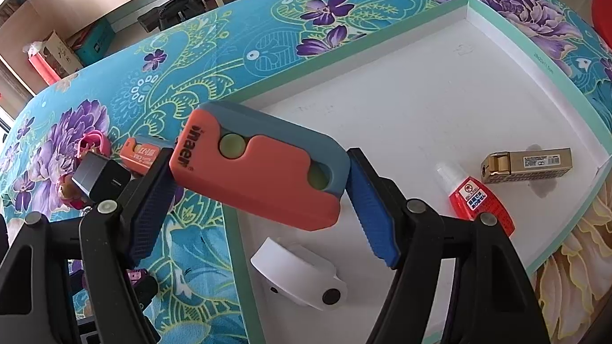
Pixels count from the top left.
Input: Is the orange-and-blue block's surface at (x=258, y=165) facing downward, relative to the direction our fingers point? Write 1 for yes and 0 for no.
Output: 0
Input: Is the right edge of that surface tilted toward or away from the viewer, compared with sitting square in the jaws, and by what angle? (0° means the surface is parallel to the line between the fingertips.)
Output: Away by 4°
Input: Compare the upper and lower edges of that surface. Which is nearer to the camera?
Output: Lower
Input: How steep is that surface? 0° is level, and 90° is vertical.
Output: 29°
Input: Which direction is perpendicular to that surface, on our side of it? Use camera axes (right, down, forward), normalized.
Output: [0.24, -0.14, -0.96]
